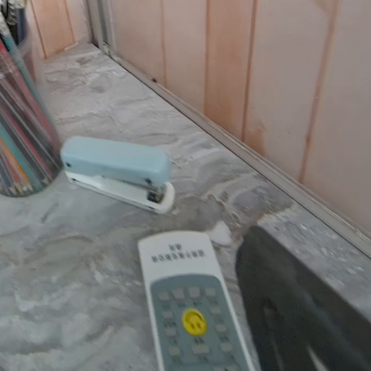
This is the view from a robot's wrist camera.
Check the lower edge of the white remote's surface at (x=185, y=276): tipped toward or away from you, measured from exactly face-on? Toward
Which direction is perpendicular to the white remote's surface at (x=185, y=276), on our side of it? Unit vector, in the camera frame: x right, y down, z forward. x=0.00, y=-0.61, z=-0.79
